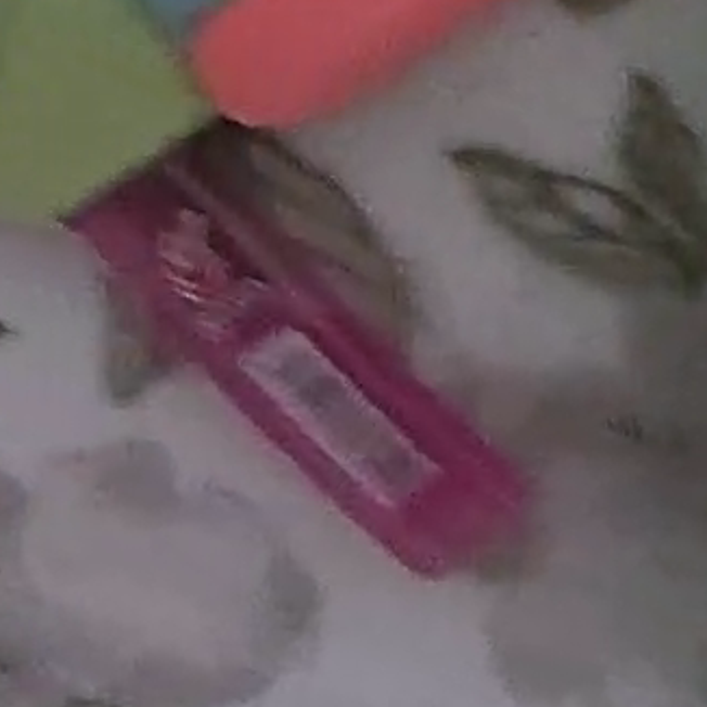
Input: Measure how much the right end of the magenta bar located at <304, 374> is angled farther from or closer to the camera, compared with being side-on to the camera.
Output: 6 degrees farther
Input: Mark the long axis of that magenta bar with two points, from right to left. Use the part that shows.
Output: <504, 551> and <118, 182>
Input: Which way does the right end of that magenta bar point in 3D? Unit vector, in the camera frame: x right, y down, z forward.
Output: [0.69, 0.71, 0.11]
